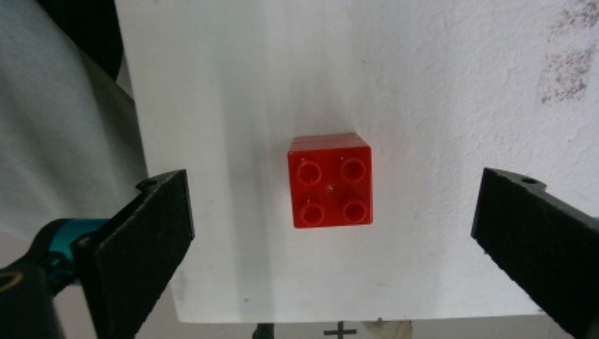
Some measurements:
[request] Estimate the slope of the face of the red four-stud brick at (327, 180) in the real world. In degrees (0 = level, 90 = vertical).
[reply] 3 degrees.
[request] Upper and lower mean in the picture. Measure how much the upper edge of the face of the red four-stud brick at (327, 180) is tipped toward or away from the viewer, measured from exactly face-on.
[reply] Toward the viewer by 14 degrees.
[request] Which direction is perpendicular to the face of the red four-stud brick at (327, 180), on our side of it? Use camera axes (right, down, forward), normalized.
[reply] (-0.03, 0.21, -0.98)
